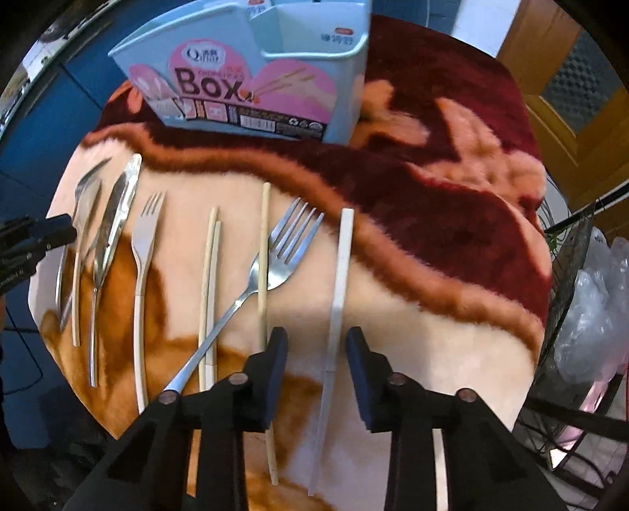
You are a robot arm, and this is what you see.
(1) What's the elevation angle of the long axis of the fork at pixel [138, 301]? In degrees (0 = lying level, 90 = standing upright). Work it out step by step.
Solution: Ends: lower [145, 413]; upper [155, 190]
Axis, upper to lower (right, down, forward): (0.00, 0.97, -0.23)
Up: (-0.07, -0.24, -0.97)
Result: 0 deg
